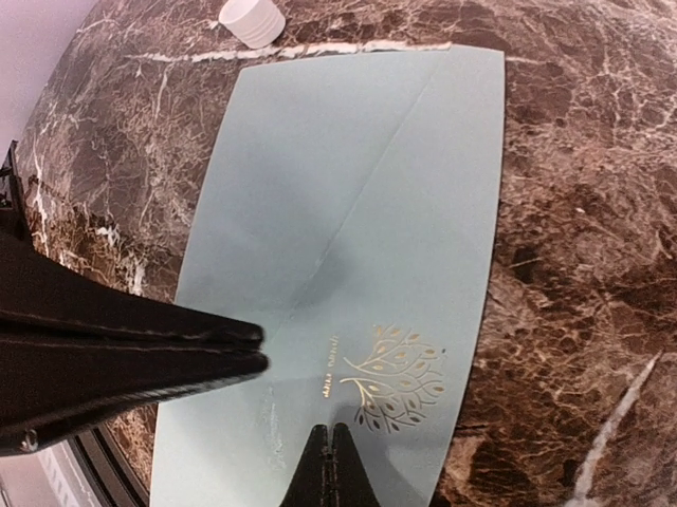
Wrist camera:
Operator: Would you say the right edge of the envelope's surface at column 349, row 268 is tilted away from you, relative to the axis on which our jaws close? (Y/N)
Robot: N
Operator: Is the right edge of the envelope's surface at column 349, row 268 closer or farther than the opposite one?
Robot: Closer.
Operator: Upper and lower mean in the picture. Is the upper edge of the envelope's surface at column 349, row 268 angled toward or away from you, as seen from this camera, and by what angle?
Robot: 10° away from me.
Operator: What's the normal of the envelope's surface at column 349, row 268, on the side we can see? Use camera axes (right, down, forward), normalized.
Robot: [-0.42, -0.20, -0.89]
